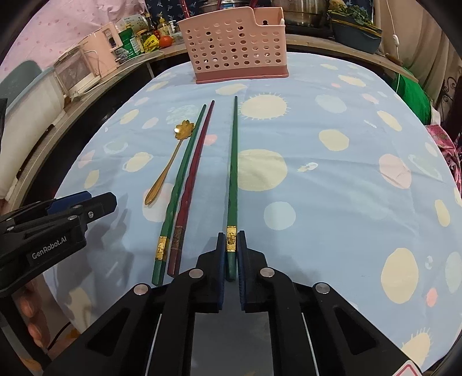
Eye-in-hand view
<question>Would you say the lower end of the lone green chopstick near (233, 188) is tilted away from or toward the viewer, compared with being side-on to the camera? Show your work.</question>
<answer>Ends: lower (230, 281); upper (236, 96)
Axis, upper to lower (right, down, forward): [-0.03, 0.80, -0.60]
Result: toward the viewer</answer>
